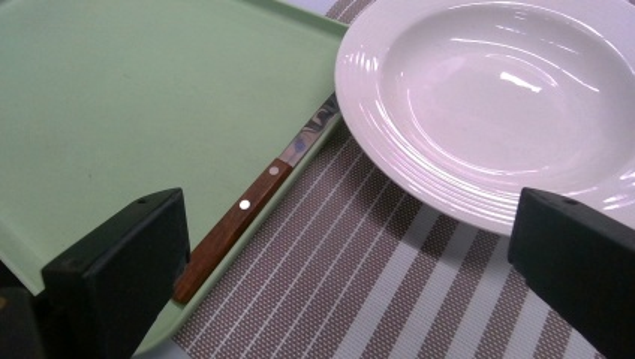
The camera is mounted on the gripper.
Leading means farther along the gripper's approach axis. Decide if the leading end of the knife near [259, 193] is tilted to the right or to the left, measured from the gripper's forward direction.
Right.

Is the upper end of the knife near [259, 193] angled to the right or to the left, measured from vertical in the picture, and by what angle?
40° right.

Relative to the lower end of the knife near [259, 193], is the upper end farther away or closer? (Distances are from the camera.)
Farther away.

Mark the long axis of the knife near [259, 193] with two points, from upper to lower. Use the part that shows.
[339, 98] and [172, 298]

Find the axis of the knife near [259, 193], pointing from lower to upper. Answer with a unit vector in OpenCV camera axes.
(0.55, -0.73, 0.40)

